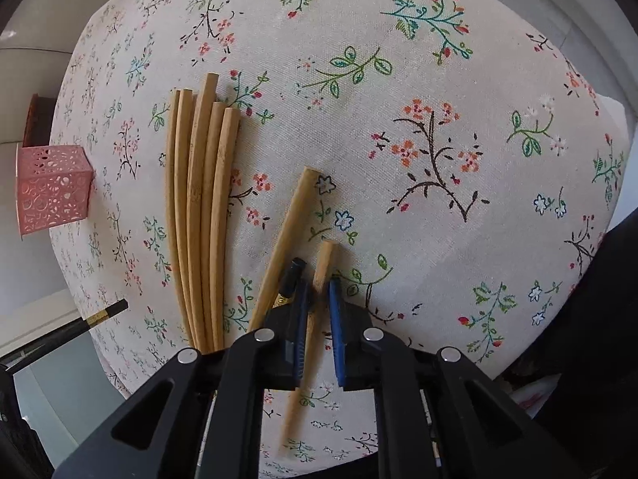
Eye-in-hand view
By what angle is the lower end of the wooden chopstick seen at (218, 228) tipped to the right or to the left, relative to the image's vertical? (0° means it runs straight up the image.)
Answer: to the left by 3 degrees
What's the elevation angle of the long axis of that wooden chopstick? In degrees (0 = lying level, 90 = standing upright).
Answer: 2 degrees
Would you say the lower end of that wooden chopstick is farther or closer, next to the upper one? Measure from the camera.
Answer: farther
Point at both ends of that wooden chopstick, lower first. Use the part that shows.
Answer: (219, 350) and (233, 108)
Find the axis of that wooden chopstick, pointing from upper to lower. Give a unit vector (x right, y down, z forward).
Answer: [-0.18, 0.93, 0.32]
